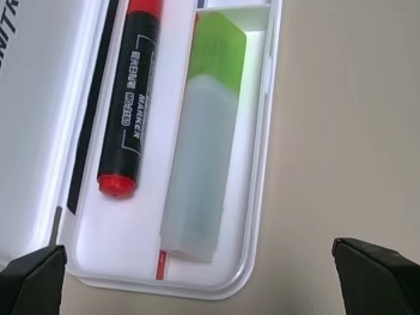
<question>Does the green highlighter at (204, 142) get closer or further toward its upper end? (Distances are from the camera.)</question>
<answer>further</answer>
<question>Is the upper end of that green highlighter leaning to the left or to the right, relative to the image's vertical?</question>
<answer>to the right</answer>
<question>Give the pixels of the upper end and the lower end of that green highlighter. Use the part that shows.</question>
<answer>(225, 13) and (185, 258)</answer>
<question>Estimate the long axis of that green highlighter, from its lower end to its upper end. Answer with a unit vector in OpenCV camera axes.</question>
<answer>[0.14, -0.92, 0.36]</answer>
